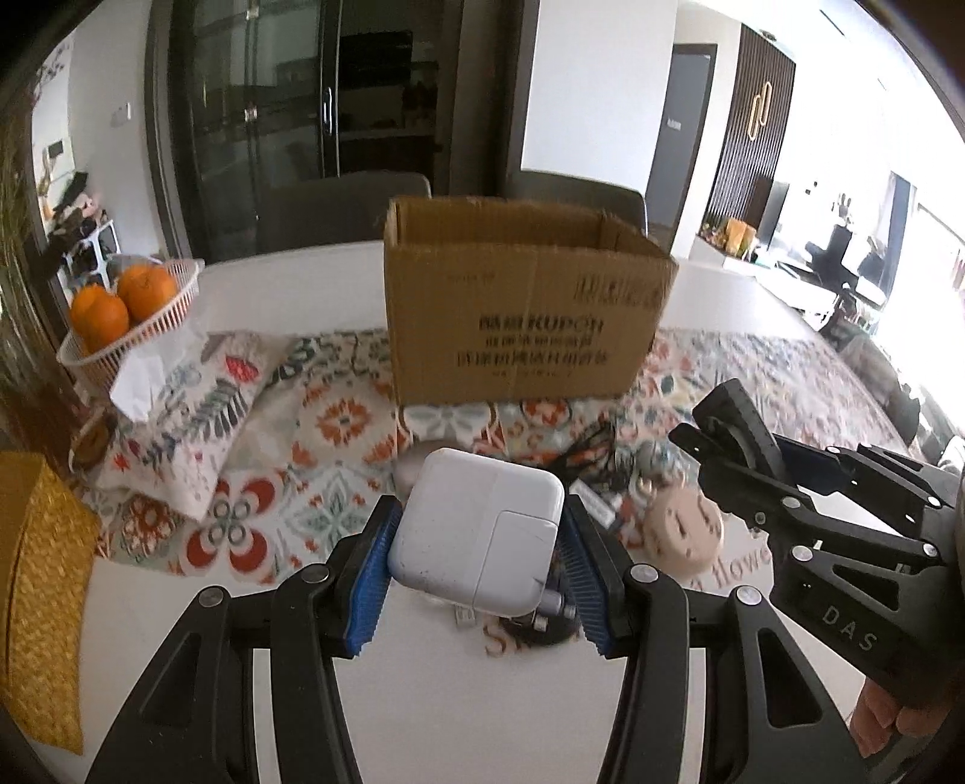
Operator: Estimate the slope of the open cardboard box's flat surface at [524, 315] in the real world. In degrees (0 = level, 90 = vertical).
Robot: 89°
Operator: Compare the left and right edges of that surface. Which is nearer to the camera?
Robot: The left edge
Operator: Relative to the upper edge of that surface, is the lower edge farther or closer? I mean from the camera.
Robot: Farther
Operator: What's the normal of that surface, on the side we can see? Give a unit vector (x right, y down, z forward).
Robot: x=0.16, y=0.70, z=-0.69
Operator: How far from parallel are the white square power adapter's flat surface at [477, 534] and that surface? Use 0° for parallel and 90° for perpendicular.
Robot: 82°
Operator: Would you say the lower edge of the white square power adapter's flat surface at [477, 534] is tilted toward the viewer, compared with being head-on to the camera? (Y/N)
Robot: Y
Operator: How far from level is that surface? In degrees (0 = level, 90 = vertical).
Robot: 11°
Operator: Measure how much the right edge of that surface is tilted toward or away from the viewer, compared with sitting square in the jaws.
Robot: 3° toward the viewer
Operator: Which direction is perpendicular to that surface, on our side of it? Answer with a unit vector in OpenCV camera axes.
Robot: x=-0.02, y=-0.60, z=-0.80
